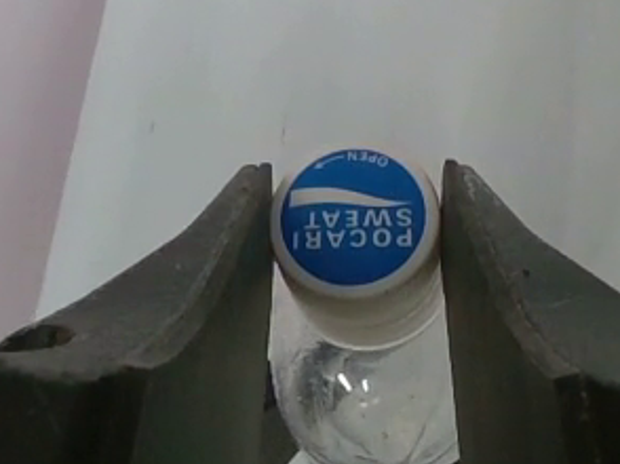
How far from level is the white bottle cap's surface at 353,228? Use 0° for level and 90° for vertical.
34°

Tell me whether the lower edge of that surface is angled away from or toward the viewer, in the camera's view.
toward the viewer

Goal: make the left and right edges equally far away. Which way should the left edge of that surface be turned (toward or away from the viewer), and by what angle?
turn it 6° toward the viewer

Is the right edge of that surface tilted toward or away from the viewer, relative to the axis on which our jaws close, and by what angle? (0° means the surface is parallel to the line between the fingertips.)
4° toward the viewer

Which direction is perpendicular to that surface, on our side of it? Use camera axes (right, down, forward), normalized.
[-0.15, -0.24, -0.96]

